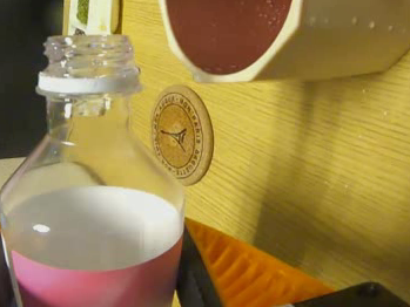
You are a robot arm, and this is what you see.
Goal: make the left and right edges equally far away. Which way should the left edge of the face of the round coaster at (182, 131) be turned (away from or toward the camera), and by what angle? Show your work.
Normal (right, down, forward): [-0.80, 0.03, -0.60]
Result: Turn it toward the camera by 56°.
